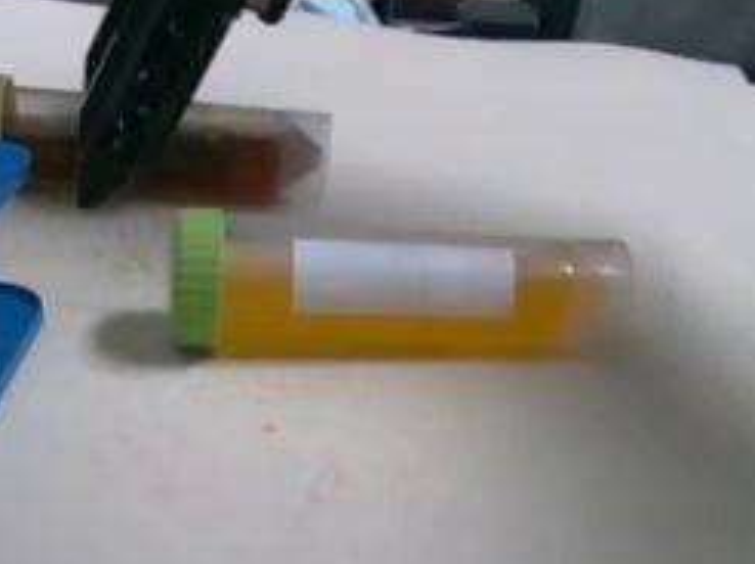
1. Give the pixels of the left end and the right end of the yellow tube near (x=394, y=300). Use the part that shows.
(x=173, y=297) and (x=627, y=304)
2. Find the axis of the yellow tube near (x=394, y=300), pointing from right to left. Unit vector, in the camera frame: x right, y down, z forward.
(-0.96, -0.03, -0.28)
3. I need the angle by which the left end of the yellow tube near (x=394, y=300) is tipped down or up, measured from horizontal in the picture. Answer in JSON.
{"direction": "up", "degrees": 1}
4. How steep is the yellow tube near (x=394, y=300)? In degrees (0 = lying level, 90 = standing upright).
1 degree
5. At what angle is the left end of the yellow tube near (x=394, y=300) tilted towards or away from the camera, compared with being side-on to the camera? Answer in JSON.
{"direction": "towards", "degrees": 17}
